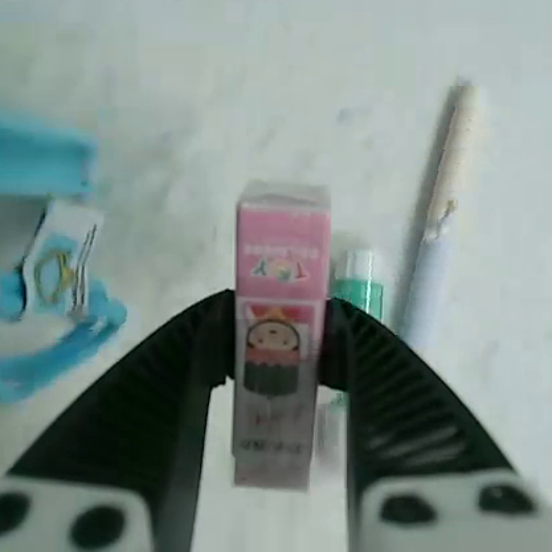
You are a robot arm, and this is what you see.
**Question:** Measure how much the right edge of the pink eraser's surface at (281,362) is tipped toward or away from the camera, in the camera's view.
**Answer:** Toward the camera by 1°.

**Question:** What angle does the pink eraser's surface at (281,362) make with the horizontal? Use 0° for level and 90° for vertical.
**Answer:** 34°.

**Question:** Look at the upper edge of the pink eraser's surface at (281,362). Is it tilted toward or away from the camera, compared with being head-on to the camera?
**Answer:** Toward the camera.

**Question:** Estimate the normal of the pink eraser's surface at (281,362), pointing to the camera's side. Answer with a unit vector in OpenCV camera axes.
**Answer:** [-0.03, 0.35, -0.94]

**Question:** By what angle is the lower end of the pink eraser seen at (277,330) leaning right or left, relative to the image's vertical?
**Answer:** Left by 1°.

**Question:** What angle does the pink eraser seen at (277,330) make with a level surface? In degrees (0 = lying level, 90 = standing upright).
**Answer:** 33°.

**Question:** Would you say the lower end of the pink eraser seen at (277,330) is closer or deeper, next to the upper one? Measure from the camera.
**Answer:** Deeper.

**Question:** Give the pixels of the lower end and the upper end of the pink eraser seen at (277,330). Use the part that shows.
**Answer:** (275,490) and (279,183)

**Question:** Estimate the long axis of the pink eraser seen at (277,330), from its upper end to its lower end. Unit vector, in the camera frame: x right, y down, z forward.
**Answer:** [-0.01, 0.94, 0.34]

